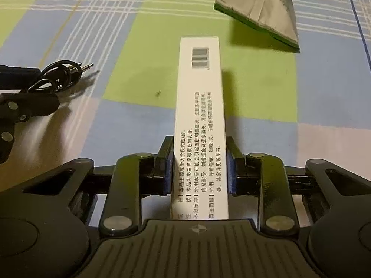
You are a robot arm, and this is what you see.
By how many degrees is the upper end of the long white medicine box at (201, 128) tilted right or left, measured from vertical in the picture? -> 0 degrees
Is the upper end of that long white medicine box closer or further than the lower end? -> further
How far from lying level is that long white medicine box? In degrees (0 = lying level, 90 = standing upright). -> 8 degrees
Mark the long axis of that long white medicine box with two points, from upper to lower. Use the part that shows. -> (201, 36) and (200, 220)
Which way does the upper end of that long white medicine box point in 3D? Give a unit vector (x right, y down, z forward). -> [0.04, -0.87, 0.48]
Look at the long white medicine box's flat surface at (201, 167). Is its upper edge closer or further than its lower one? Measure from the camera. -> further
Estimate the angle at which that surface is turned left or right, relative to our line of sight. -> left by 4 degrees
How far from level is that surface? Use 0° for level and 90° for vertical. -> 11 degrees
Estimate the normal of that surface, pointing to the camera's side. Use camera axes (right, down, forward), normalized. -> [-0.11, -0.51, -0.85]
